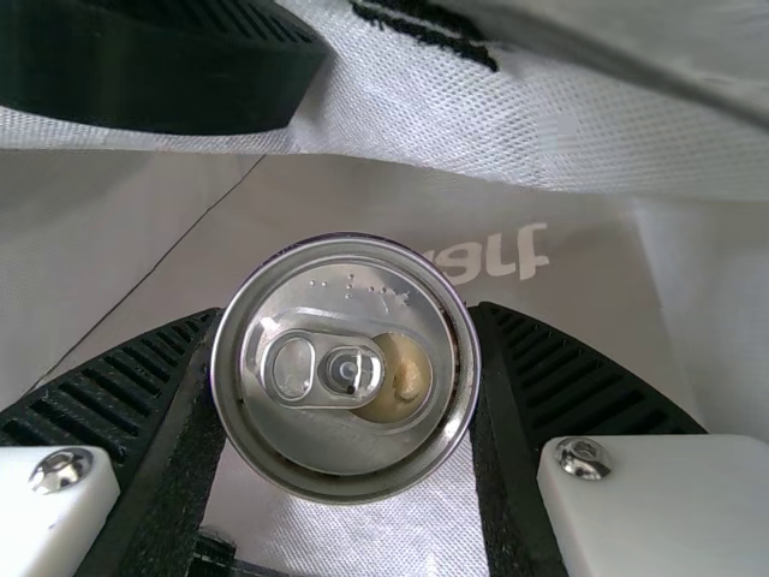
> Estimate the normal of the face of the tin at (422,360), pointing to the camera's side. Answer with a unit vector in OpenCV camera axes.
(0.00, -0.12, -0.99)
